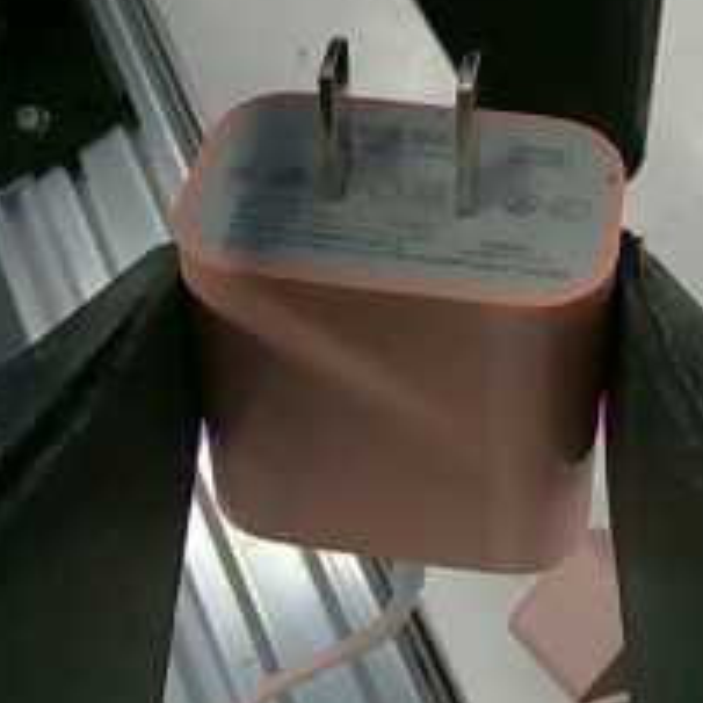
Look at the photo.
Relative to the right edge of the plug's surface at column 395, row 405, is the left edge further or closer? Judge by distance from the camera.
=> Further.
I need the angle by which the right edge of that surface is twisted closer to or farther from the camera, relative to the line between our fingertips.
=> Closer to the camera by 9°.
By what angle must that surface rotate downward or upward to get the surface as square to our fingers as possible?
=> Turn it downward by 15°.
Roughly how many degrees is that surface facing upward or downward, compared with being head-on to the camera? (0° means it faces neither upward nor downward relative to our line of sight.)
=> Downward by 48°.
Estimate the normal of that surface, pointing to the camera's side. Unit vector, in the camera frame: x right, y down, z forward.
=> x=-0.22, y=0.70, z=-0.68
